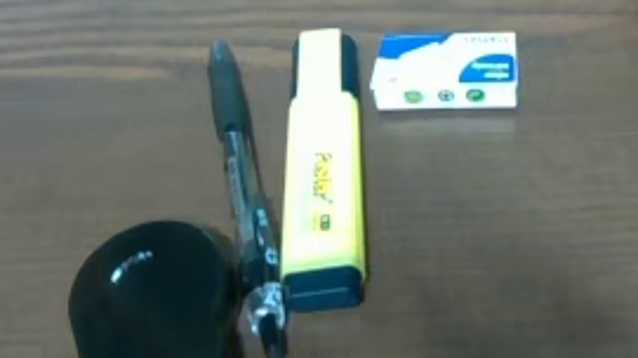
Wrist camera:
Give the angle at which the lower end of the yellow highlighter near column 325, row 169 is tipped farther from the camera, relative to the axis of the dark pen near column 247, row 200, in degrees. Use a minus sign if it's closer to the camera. 4
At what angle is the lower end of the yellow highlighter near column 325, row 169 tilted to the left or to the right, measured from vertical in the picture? 1° to the left
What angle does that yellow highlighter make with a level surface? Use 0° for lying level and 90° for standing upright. 1°
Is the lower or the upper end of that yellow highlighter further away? The upper end
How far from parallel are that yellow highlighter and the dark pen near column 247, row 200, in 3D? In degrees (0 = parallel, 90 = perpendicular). 12°
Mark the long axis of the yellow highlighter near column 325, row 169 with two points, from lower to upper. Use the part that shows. column 324, row 308 and column 326, row 28
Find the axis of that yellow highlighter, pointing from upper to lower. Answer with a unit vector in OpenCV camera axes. (-0.01, 0.79, -0.61)
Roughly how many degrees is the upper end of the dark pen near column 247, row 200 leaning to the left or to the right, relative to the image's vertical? 10° to the left
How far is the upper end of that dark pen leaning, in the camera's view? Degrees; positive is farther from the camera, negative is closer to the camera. 43
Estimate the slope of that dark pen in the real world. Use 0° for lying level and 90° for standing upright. 1°
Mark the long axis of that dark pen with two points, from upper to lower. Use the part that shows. column 219, row 41 and column 276, row 357
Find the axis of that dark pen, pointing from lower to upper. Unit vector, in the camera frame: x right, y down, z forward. (-0.19, -0.72, 0.67)
